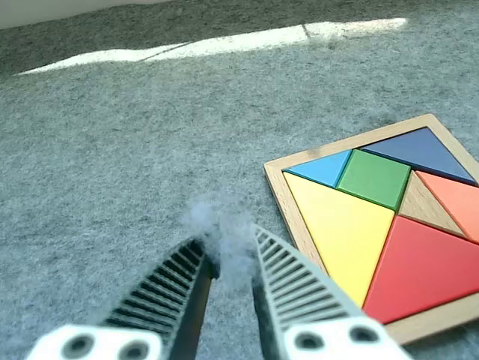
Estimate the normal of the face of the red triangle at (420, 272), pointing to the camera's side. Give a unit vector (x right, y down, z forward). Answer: (-0.11, -0.58, -0.81)
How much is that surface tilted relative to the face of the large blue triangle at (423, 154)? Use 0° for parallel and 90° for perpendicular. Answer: 2°.
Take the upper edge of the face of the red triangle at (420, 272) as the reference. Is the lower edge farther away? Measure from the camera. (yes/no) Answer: No.
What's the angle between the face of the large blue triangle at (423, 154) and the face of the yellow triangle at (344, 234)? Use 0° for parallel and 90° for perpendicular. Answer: 1°.
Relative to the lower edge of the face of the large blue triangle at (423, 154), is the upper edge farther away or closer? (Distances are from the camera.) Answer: Farther away.
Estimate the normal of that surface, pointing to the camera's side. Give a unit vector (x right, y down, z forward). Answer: (-0.11, -0.60, -0.79)
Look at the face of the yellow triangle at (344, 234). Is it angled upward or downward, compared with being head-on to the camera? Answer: Upward.
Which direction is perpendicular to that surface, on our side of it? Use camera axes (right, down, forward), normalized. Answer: (-0.13, -0.58, -0.80)
